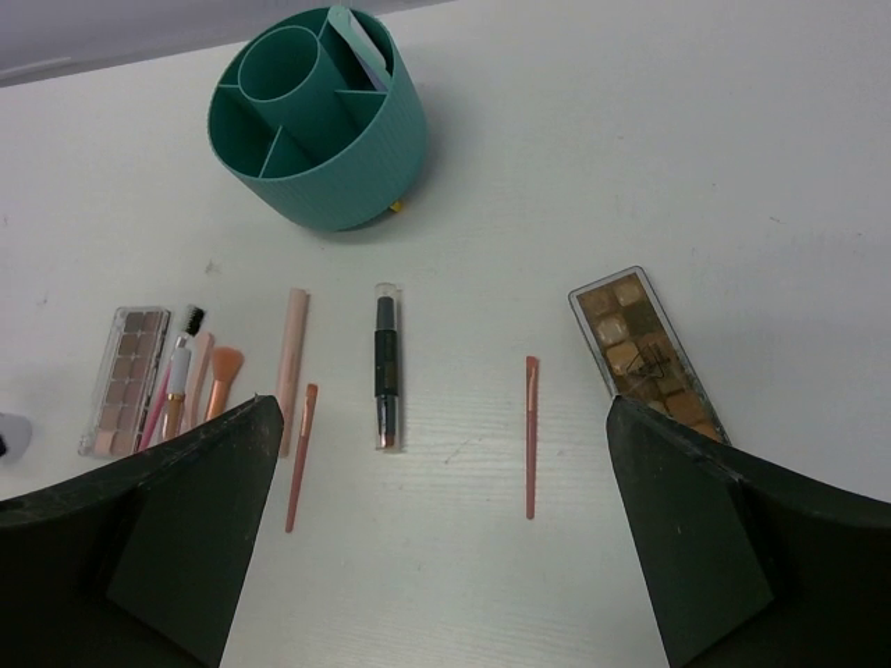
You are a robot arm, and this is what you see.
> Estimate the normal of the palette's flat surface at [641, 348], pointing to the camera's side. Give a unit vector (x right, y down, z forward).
[-0.27, -0.30, -0.91]
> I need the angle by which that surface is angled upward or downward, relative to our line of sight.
16 deg up
